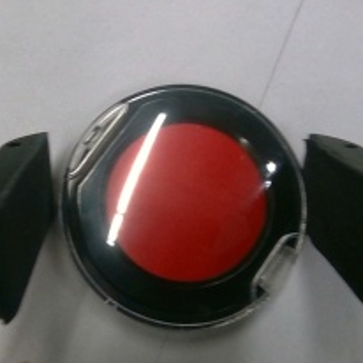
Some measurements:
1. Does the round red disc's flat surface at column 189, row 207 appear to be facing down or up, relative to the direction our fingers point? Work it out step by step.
Normal (right, down, forward): [0.11, -0.18, -0.98]
Fingers: [-0.07, -0.27, 0.96]
Result: Up.
